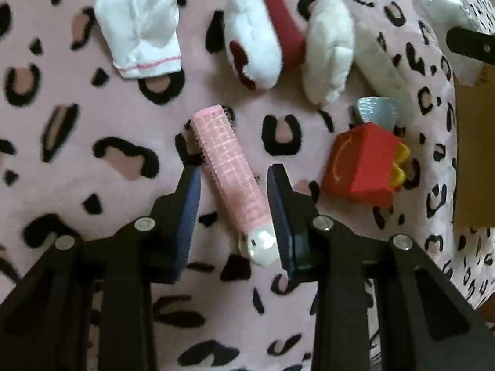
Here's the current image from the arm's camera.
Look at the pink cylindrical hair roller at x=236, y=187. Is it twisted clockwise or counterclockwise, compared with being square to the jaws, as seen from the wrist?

Counterclockwise.

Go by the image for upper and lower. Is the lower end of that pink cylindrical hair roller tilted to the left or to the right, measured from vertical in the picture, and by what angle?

22° to the right.

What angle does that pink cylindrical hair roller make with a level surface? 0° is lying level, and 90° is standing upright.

7°.

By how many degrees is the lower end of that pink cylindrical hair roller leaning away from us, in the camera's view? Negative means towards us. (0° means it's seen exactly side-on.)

4

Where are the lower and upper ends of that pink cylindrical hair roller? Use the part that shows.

x=268, y=265 and x=206, y=108

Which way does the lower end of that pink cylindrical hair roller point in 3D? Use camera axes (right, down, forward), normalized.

[0.37, 0.93, 0.06]

